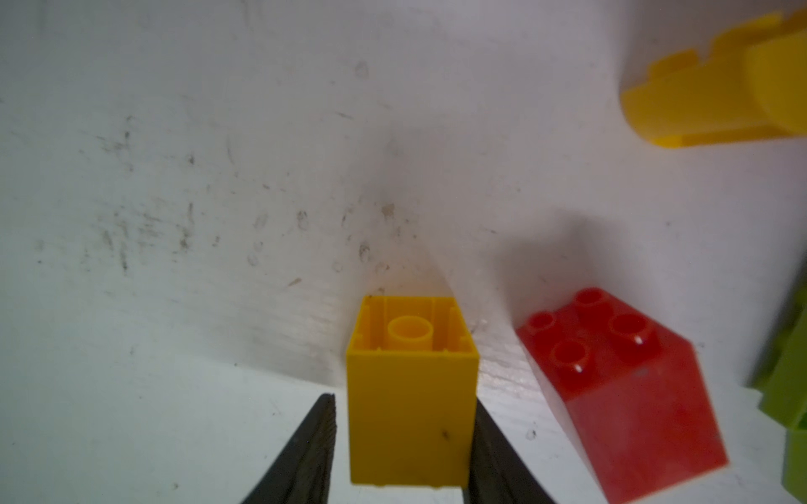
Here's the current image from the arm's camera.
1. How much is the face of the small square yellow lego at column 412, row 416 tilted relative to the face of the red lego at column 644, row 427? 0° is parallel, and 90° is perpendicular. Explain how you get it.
Normal (right, down, forward): [0.01, 0.23, -0.97]
Other normal: [0.00, 0.22, -0.97]
Result: 1 degree.
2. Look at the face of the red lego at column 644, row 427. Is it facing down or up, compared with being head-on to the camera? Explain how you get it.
Normal (right, down, forward): [0.00, 0.22, -0.97]
Result: Down.
